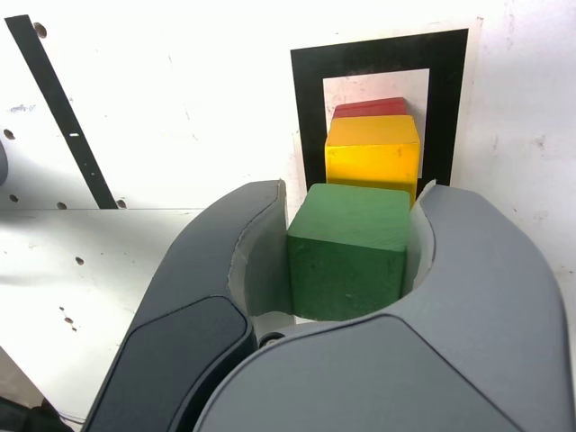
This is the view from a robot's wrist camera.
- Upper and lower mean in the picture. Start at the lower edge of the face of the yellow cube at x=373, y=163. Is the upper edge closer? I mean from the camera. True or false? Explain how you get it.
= Normal (right, down, forward): x=-0.24, y=0.46, z=-0.85
Result: True.
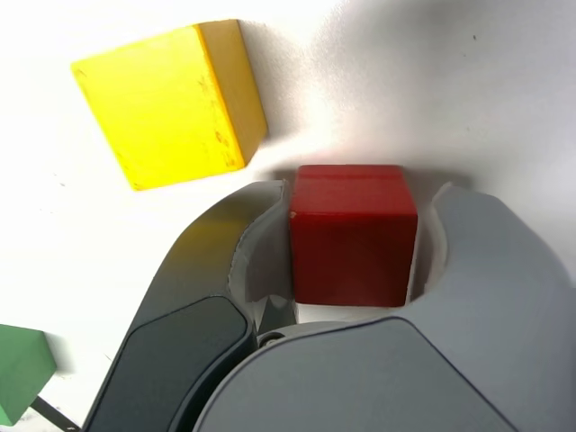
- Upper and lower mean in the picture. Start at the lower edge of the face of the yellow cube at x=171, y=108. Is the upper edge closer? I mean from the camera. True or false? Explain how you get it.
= Normal (right, down, forward): x=-0.11, y=0.49, z=-0.87
Result: True.
